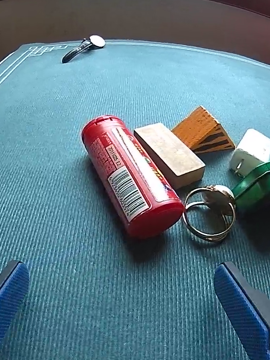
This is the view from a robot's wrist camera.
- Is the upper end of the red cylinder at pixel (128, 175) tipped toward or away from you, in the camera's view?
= Away.
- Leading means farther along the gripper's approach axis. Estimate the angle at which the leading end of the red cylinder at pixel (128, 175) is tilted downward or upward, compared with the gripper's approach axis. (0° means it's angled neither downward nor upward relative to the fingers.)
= Up by 36°.
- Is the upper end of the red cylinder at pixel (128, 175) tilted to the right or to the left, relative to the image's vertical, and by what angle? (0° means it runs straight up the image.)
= Left by 29°.
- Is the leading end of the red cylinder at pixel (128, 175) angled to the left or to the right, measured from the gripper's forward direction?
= Left.
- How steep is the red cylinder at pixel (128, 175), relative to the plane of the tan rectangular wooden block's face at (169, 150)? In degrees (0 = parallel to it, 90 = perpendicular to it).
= 2°.
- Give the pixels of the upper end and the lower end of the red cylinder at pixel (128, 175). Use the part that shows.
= (96, 117) and (160, 233)
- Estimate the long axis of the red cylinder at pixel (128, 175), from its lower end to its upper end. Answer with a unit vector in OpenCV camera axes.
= x=-0.40, y=-0.70, z=0.59
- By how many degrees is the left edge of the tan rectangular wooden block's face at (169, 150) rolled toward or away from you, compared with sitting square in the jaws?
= Toward by 1°.
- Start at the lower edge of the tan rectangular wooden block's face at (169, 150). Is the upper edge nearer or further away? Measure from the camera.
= Further away.
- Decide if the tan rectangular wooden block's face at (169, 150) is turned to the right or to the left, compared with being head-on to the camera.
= Right.
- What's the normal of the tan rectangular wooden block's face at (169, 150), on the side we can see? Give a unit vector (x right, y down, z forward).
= x=0.07, y=-0.69, z=-0.72
